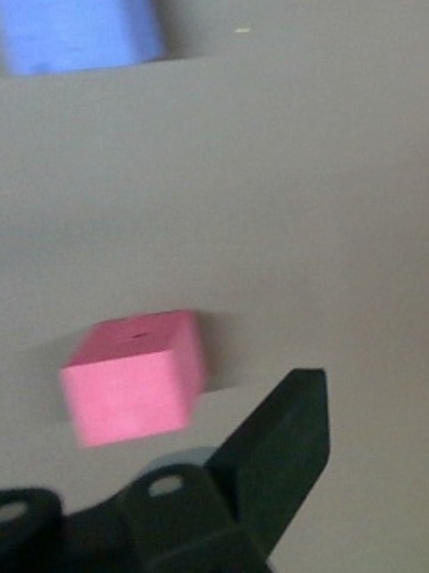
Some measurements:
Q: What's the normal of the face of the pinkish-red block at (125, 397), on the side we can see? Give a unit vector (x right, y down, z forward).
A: x=-0.19, y=0.41, z=-0.89
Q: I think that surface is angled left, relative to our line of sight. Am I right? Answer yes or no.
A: yes
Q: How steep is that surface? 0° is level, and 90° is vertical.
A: 2 degrees
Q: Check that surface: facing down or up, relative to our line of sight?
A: down
